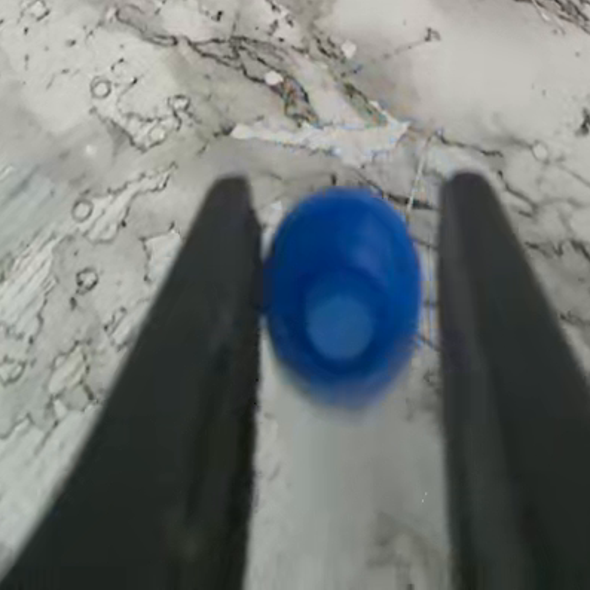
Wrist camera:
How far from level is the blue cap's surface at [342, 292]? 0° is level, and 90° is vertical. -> 39°
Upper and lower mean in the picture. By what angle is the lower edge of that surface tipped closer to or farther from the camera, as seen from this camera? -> Farther by 17°
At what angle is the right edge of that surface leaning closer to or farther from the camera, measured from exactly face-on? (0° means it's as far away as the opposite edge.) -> Closer by 1°
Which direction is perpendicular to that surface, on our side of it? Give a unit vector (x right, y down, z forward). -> x=-0.06, y=0.30, z=-0.95
